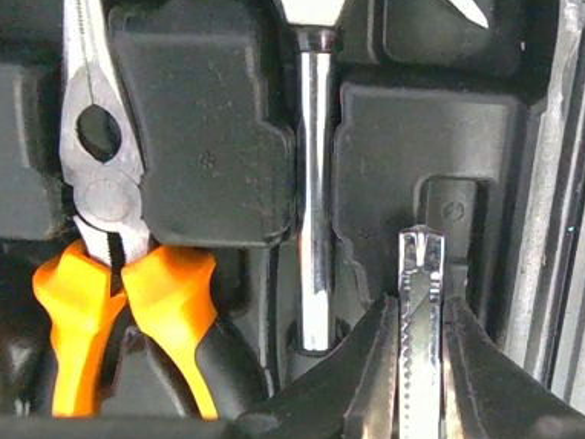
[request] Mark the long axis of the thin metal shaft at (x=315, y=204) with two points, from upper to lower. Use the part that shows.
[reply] (x=316, y=51) and (x=314, y=354)
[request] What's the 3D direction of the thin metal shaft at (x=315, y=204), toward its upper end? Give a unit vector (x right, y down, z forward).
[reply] x=-0.01, y=-0.90, z=-0.44
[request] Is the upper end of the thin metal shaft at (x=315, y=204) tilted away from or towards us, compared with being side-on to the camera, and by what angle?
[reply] Towards by 26°.
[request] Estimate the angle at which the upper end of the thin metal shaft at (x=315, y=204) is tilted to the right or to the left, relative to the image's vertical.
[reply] 0°.
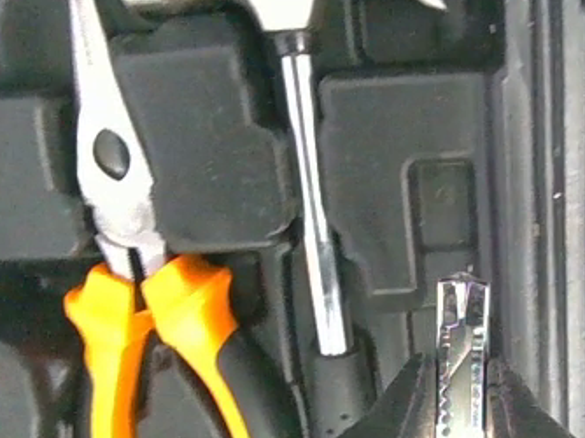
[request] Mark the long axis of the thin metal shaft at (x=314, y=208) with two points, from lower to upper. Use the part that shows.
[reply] (x=333, y=356) and (x=294, y=51)
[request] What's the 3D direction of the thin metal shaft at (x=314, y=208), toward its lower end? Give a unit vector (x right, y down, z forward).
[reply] x=0.12, y=0.95, z=0.28
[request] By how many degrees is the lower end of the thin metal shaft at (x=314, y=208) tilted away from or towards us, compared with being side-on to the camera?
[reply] Away by 16°.
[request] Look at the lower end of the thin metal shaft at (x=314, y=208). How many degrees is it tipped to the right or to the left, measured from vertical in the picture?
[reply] Right by 7°.
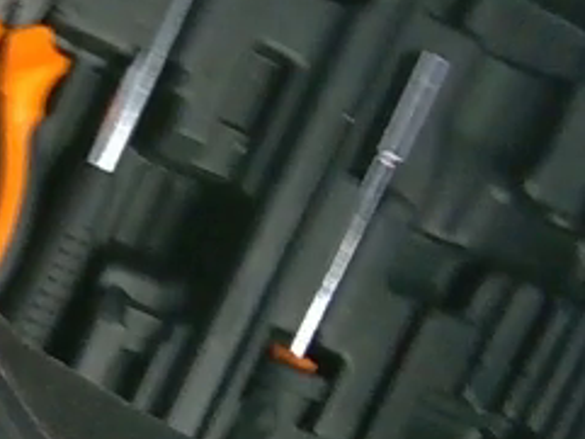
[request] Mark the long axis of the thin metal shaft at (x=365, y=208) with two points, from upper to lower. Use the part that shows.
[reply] (x=438, y=54) and (x=296, y=354)
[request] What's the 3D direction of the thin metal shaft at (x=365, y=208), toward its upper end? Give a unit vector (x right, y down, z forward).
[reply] x=0.39, y=-0.92, z=0.08
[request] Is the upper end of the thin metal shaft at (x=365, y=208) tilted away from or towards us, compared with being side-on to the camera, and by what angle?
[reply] Away by 7°.
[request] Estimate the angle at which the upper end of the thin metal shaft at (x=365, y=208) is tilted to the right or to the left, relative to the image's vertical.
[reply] Right by 25°.
